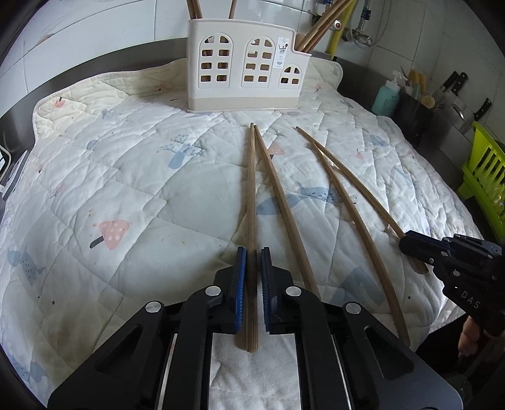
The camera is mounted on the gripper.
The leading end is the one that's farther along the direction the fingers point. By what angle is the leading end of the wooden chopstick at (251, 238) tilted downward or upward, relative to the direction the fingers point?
36 deg up
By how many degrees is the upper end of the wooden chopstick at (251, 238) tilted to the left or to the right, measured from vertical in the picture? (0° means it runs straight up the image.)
0 deg
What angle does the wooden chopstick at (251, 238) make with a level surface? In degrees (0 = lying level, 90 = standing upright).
1 deg
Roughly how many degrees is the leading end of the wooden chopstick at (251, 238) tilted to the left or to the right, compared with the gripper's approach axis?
0 deg
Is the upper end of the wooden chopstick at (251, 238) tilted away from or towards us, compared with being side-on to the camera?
away
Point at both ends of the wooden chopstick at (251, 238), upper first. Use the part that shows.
(252, 123) and (251, 352)
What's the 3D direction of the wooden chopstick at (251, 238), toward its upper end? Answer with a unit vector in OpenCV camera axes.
[0.00, -0.78, 0.63]
